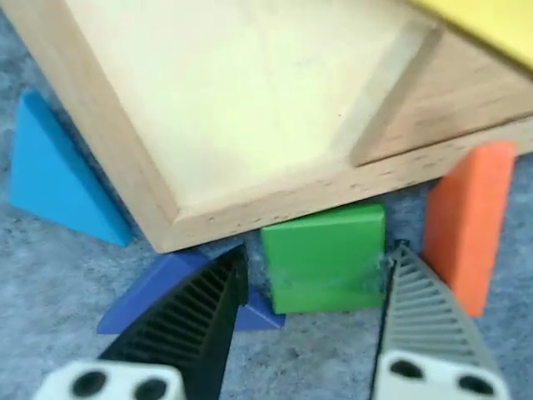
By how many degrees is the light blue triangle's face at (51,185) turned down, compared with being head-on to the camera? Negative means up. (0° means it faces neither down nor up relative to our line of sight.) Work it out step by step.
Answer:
Normal (right, down, forward): [-0.04, 0.46, -0.89]
Result: 30
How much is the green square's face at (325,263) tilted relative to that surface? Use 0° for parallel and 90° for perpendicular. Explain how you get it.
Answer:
Normal (right, down, forward): [-0.07, 0.46, -0.88]
Other normal: [-0.04, 0.46, -0.89]
Result: 1°.
